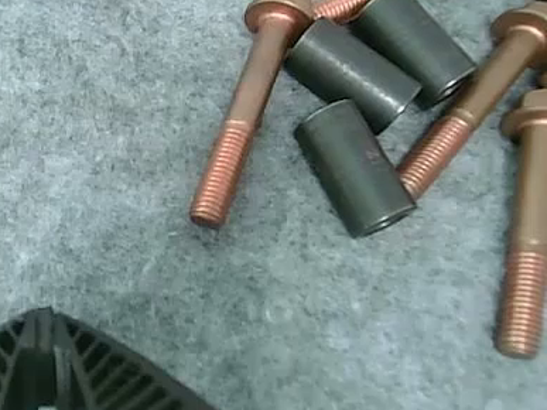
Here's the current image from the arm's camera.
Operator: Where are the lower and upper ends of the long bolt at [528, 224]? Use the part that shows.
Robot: [521, 358] and [534, 90]
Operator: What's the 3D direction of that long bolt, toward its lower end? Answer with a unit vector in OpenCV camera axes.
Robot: (-0.16, 0.91, -0.38)
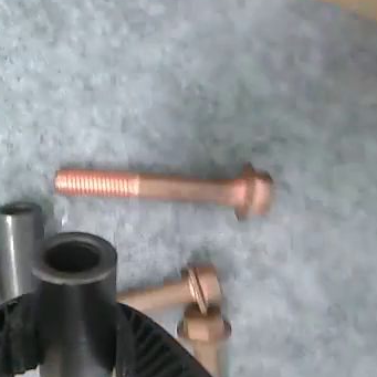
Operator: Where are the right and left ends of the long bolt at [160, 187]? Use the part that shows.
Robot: [271, 196] and [55, 179]
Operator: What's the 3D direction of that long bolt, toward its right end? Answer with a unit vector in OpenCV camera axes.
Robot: (0.99, 0.09, 0.09)
